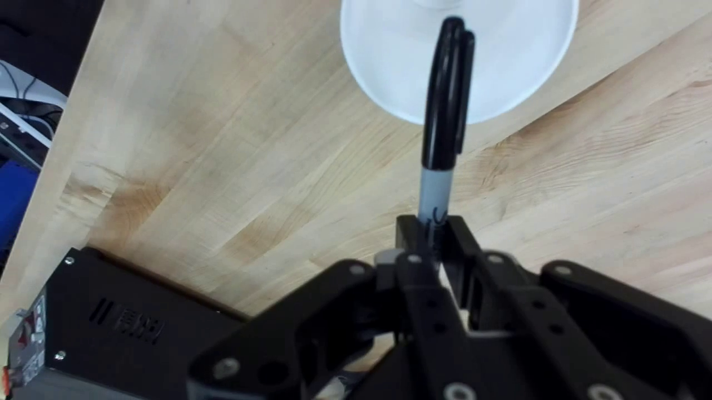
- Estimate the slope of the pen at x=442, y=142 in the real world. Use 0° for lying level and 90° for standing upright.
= 24 degrees
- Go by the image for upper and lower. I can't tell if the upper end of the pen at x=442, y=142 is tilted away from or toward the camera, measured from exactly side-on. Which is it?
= toward
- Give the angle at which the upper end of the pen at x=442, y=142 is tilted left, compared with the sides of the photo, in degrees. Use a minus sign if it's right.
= -8
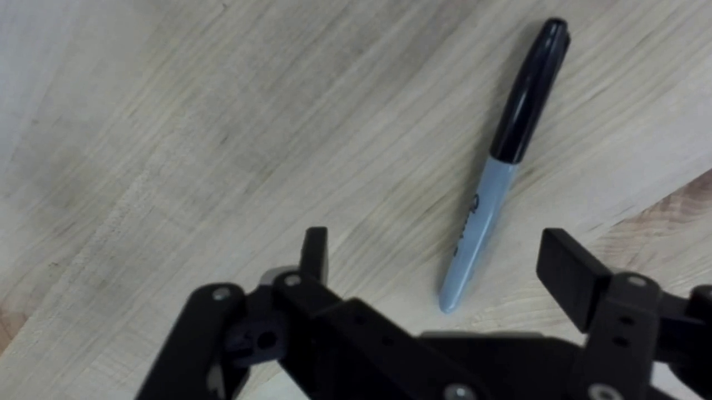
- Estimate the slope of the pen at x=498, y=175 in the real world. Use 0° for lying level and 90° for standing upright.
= 0 degrees
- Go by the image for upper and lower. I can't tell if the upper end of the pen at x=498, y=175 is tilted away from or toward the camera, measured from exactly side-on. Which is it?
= toward
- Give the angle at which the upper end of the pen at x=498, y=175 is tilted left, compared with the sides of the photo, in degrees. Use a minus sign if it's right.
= -22
